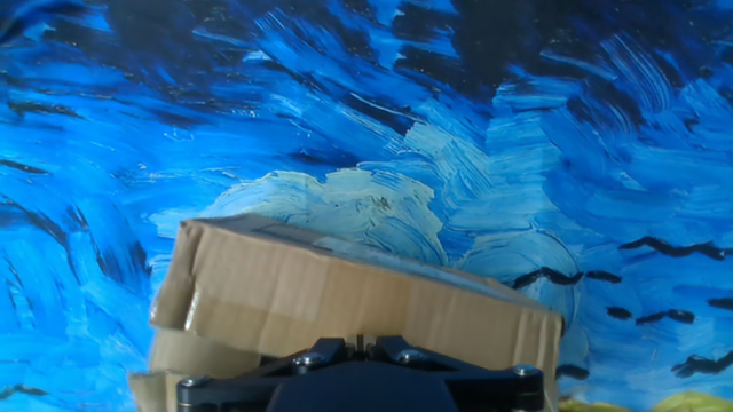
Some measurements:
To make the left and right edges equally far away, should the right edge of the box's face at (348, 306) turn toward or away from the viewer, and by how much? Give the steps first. Normal (right, down, forward): (0.12, -0.48, -0.87)
Result: turn it toward the viewer by 5°
